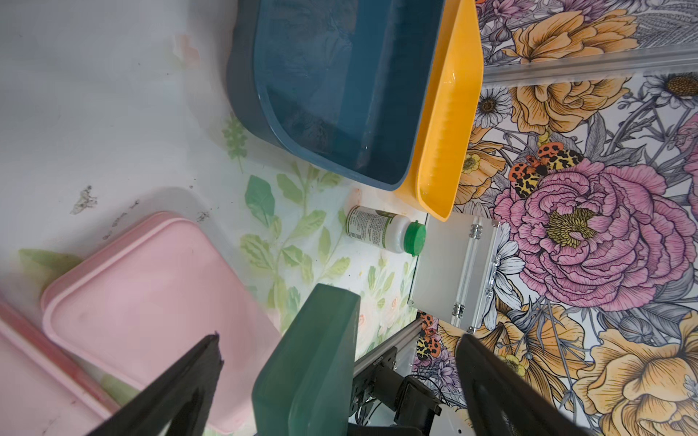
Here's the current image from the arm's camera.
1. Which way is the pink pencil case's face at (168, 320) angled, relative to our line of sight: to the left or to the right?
right
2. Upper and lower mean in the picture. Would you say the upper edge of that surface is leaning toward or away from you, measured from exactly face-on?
toward
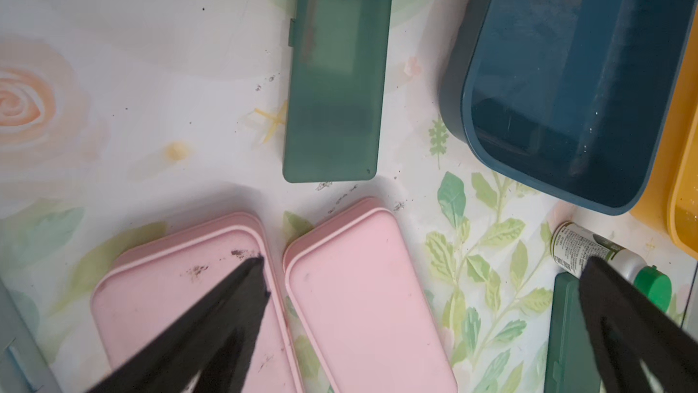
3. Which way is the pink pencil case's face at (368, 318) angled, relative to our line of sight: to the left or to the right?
right
